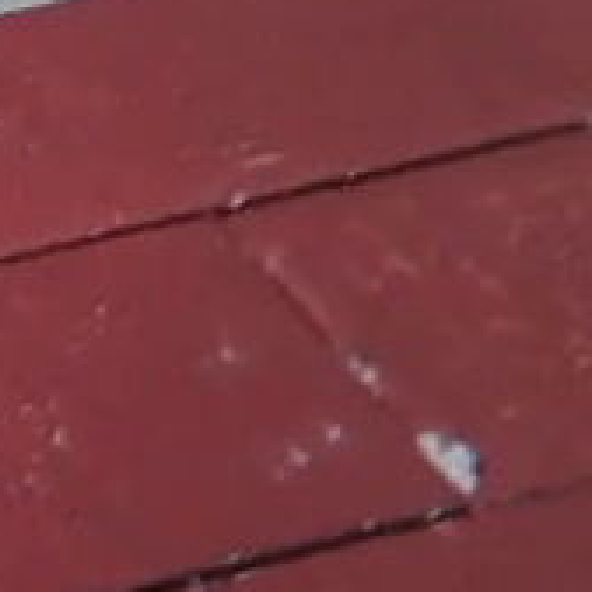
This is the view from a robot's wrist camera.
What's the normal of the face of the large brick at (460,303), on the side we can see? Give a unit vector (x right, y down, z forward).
[0.20, -0.74, -0.64]

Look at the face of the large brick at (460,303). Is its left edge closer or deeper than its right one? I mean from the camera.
closer

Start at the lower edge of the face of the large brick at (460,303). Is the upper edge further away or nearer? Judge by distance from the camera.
further away

